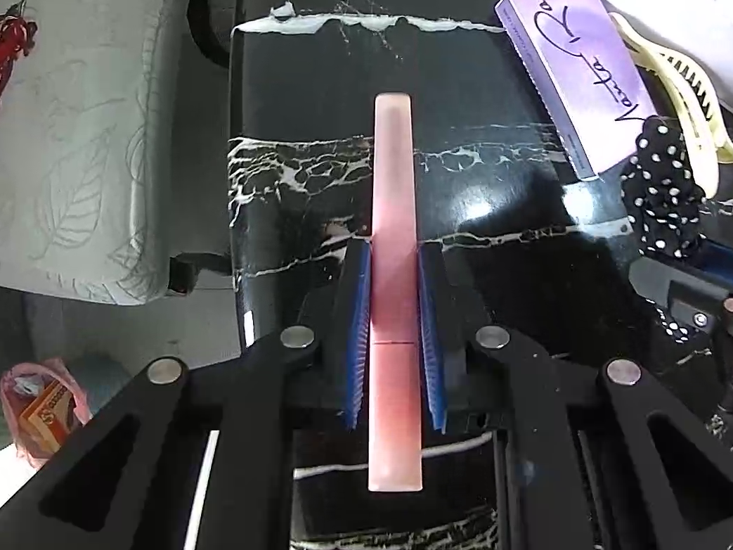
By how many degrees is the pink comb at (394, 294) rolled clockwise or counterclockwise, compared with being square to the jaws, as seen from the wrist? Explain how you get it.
Ends: upper (392, 93); lower (395, 491)
Axis, lower to upper (right, down, forward): [0.00, -1.00, 0.01]
Fingers: [0.04, -0.55, 0.84]
Result: 1 deg counterclockwise
